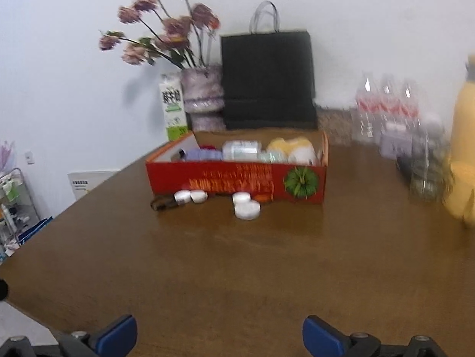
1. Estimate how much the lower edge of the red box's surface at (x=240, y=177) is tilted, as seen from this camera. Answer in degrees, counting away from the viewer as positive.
26
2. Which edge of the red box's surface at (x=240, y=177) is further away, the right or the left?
Left.
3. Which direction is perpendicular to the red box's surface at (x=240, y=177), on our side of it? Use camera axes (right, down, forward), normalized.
x=-0.26, y=0.43, z=-0.86
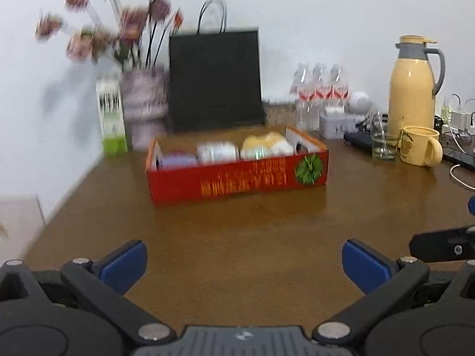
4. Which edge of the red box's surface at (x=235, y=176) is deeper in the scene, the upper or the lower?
Lower.
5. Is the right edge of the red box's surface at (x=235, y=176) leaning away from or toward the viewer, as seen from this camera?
Away.
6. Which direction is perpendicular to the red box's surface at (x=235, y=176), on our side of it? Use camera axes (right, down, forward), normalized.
x=0.20, y=0.40, z=-0.90
